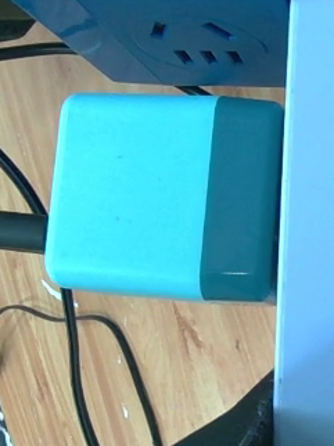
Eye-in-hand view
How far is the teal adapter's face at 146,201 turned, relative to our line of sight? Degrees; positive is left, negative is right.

26

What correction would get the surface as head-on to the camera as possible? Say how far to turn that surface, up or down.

Turn it 13 deg down

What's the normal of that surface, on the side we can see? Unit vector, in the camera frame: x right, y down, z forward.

[-0.41, -0.17, -0.90]

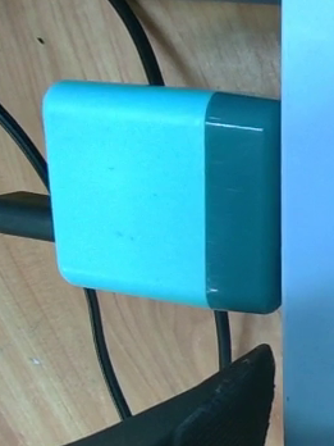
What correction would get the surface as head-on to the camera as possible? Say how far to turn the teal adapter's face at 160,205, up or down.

Turn it 12 deg up

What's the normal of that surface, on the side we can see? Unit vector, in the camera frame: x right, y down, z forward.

[-0.49, 0.20, -0.85]

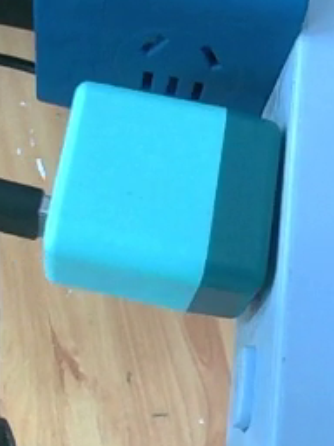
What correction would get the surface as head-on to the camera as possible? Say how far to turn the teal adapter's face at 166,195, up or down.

Turn it 20 deg down

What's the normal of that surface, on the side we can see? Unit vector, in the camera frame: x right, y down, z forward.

[-0.01, -0.32, -0.95]

